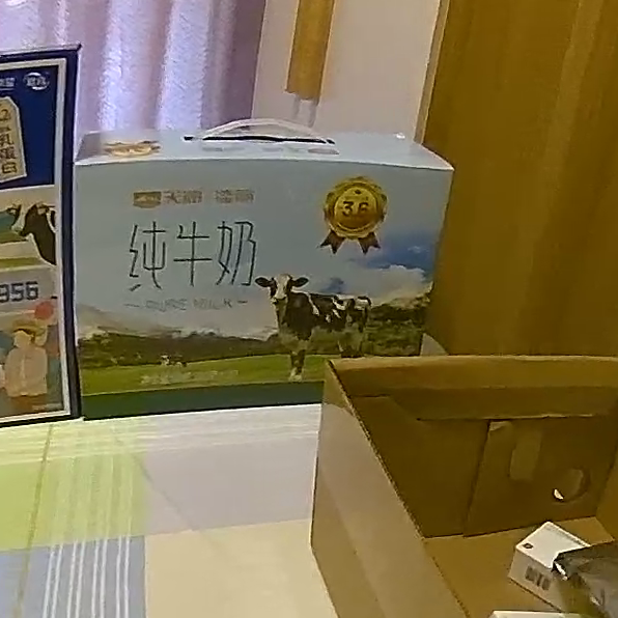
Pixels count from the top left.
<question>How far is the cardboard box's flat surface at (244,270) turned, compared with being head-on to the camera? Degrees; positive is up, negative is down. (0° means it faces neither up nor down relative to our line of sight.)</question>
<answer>-18</answer>
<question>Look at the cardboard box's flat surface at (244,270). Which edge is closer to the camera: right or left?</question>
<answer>left</answer>
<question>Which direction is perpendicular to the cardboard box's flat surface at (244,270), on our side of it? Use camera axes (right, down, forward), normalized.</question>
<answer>[0.21, 0.36, -0.91]</answer>
